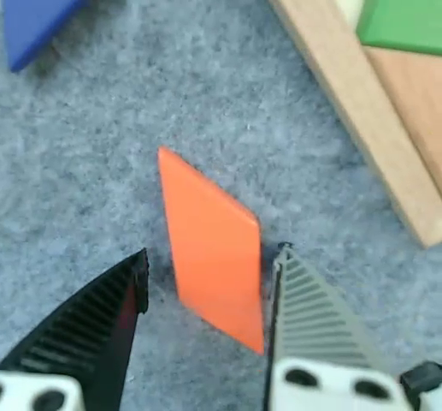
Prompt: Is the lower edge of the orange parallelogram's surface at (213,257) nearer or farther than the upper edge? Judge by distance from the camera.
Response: farther

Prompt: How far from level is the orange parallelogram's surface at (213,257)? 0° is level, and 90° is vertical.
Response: 5°

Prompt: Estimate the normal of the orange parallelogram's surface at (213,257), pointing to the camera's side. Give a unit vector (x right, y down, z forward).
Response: [0.01, 0.41, -0.91]

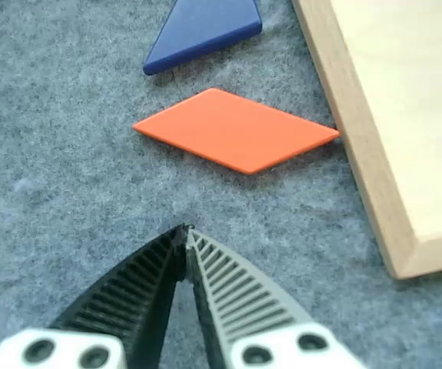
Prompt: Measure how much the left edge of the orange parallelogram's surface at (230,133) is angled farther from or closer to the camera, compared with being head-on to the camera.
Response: farther by 4°

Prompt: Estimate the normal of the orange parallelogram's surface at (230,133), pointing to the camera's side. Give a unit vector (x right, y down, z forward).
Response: [-0.10, -0.04, -0.99]

